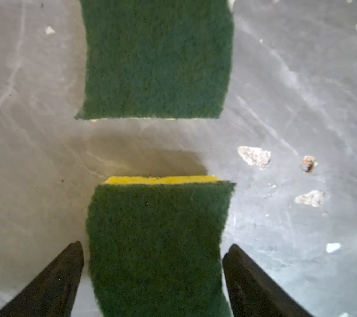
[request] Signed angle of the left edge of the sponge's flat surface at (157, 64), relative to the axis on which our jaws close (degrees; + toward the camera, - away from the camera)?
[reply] 8
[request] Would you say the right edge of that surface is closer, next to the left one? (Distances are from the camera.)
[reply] No
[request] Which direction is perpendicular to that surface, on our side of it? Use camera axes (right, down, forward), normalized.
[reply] [0.30, 0.10, -0.95]
